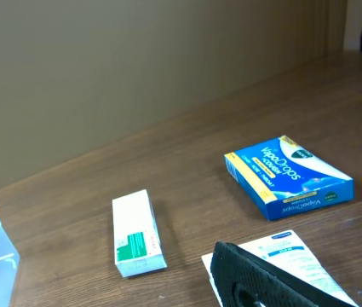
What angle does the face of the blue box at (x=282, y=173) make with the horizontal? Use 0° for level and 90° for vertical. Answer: 2°
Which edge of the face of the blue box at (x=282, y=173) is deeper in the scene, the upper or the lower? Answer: Upper
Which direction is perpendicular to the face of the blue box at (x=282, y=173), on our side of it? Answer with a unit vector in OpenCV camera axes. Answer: [-0.24, -0.82, -0.52]
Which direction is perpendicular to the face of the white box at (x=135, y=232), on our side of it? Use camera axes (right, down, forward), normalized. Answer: [-0.23, -0.84, -0.49]
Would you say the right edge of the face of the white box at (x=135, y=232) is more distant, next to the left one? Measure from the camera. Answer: No
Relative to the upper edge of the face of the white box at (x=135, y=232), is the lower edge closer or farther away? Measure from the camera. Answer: Closer
